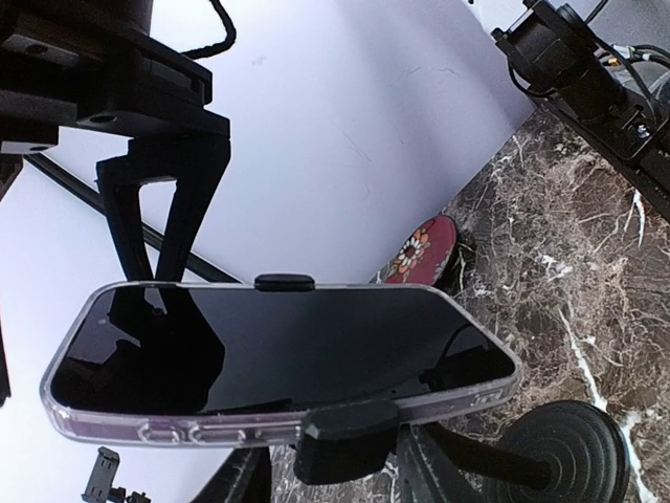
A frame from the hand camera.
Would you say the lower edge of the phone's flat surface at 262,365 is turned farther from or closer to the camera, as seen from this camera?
closer
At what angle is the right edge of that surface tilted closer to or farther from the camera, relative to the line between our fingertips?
farther by 9°
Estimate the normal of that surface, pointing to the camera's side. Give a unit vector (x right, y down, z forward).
x=0.14, y=-0.92, z=-0.36
